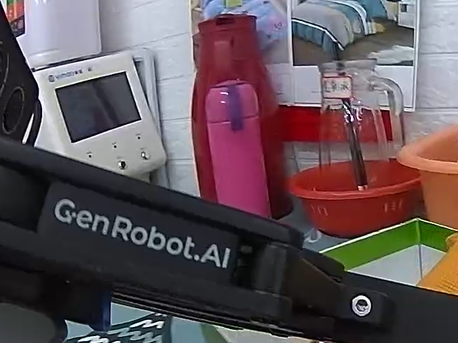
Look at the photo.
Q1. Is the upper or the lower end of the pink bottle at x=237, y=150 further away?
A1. The lower end

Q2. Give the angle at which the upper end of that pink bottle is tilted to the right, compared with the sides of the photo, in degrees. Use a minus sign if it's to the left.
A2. -7

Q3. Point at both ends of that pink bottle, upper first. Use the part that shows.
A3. x=230, y=80 and x=246, y=221

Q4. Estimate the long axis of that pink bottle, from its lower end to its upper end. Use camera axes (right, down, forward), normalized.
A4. x=-0.14, y=-0.96, z=-0.24

